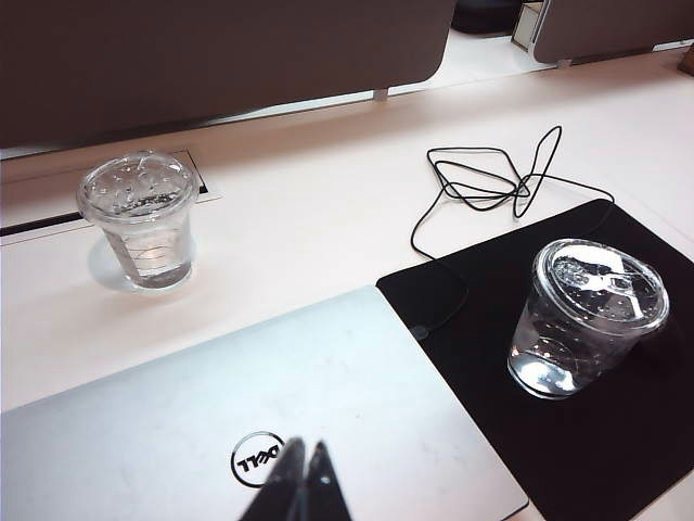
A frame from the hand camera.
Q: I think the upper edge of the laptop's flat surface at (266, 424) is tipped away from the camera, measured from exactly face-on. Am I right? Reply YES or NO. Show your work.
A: Normal (right, down, forward): (0.08, -0.69, -0.72)
Result: YES
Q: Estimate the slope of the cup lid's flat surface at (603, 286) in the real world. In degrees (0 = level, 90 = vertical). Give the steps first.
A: Normal (right, down, forward): (0.06, -0.60, -0.80)
Up: (0.08, -0.70, -0.71)
Result: 8 degrees.
